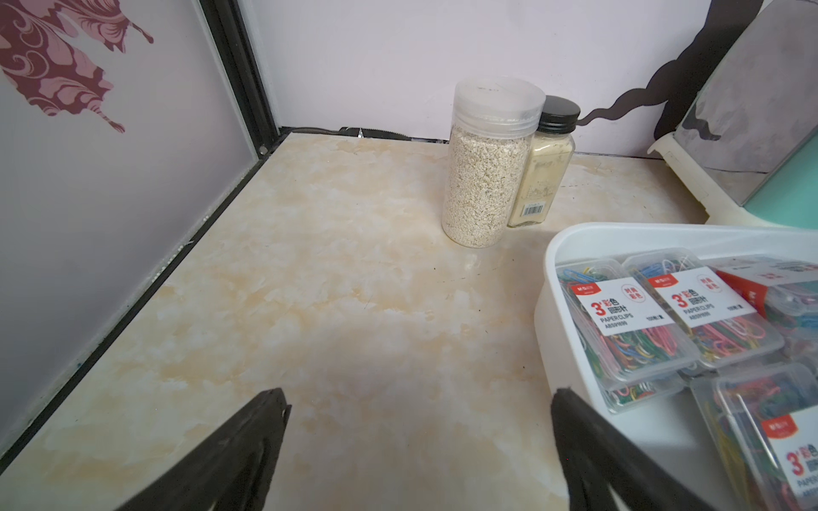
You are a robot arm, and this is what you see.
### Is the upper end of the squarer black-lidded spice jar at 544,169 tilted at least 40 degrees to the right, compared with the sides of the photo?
No.

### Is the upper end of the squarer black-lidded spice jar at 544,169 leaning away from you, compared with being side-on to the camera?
No.

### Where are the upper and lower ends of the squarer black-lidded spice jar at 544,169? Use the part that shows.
567,98 and 525,232

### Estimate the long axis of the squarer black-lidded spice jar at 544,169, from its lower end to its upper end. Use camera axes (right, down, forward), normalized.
(-0.02, -0.71, -0.70)

